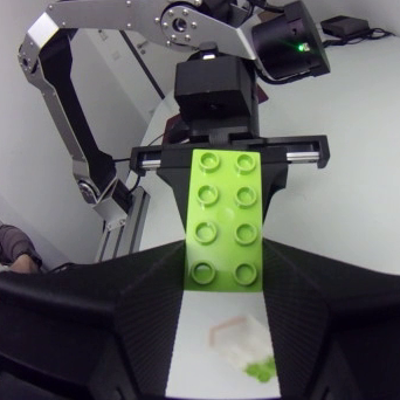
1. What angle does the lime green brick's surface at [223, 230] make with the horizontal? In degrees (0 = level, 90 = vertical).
37°
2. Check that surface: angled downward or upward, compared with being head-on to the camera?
up
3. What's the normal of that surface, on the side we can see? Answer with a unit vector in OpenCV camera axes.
[-0.08, -0.35, -0.93]
